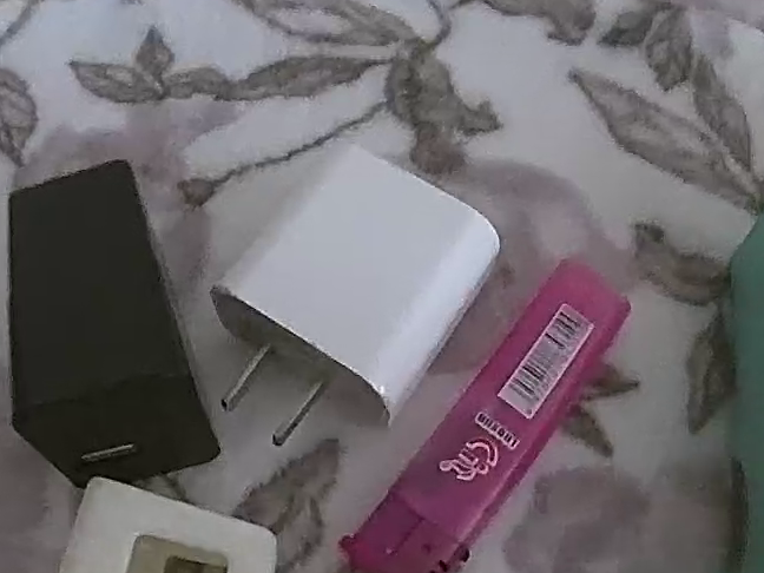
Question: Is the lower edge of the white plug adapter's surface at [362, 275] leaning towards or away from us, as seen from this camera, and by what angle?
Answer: towards by 26 degrees

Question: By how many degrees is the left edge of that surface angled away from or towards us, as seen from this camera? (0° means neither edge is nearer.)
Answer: towards by 4 degrees

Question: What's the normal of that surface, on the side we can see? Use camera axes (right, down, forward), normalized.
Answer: (0.08, -0.42, -0.90)

